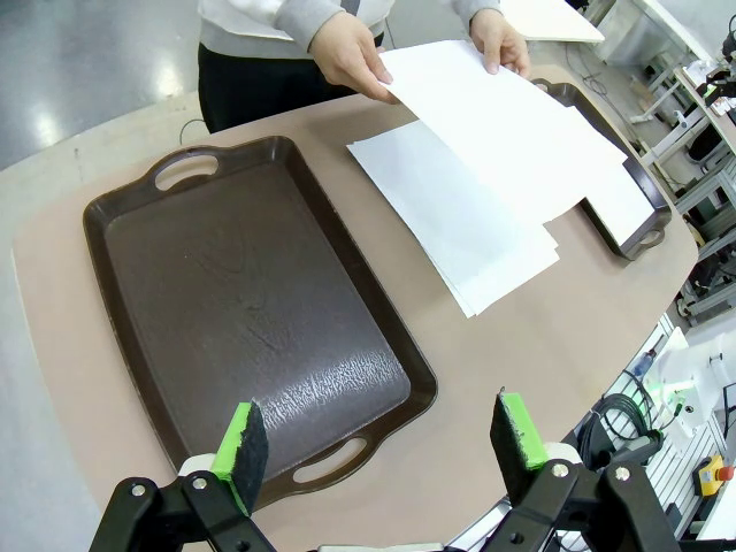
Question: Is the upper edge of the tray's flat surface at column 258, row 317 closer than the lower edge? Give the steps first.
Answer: Normal (right, down, forward): x=0.26, y=-0.38, z=-0.89
Result: no

